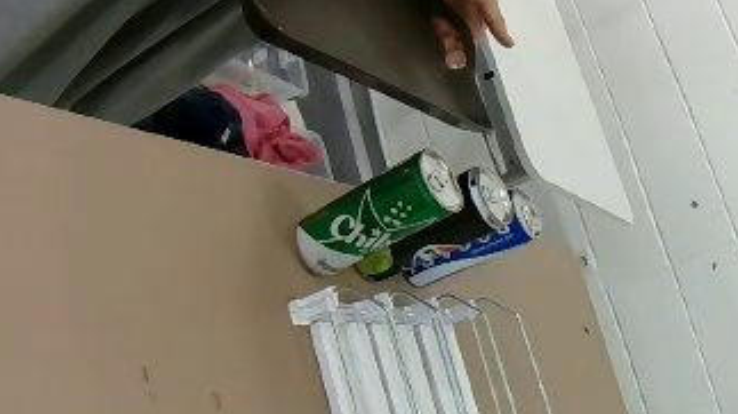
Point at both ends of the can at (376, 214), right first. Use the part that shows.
(453, 174) and (301, 256)
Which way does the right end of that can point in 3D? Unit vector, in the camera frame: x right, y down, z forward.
x=0.77, y=-0.42, z=-0.48
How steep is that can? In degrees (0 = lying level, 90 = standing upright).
87°
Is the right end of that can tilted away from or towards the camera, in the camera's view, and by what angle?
29° towards
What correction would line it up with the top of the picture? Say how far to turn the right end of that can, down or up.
turn it 28° down
